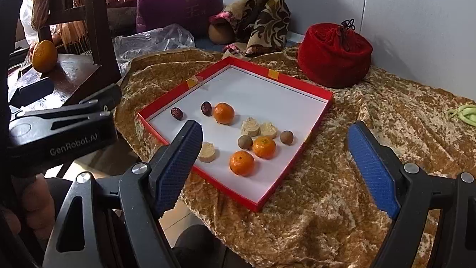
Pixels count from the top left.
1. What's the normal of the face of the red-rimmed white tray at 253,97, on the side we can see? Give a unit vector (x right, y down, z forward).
[-0.06, -0.66, -0.75]
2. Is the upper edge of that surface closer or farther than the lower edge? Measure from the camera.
Farther.
